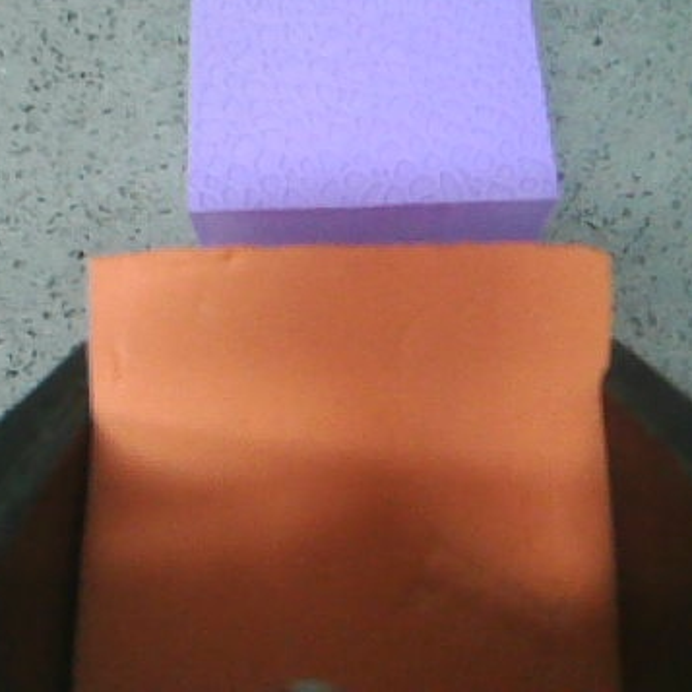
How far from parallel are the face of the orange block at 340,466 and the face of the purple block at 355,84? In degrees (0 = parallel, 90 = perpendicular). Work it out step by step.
Normal (right, down, forward): [0.06, -0.03, -1.00]
Other normal: [-0.01, -0.27, -0.96]
Result: 15°
